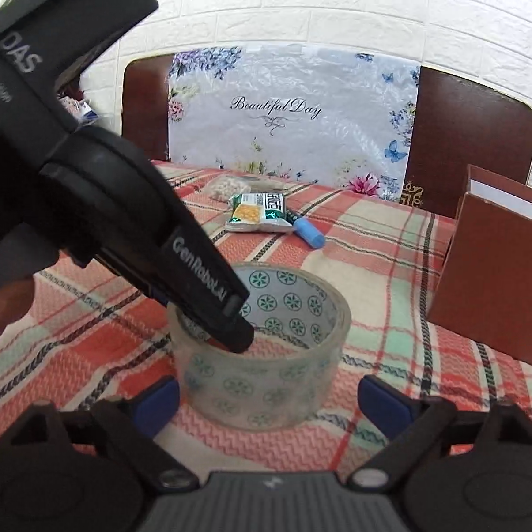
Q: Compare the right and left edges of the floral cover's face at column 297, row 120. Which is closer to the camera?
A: the right edge
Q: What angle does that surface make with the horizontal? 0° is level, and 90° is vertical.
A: 87 degrees
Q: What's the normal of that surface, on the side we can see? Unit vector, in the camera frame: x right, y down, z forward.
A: [-0.42, 0.37, -0.83]
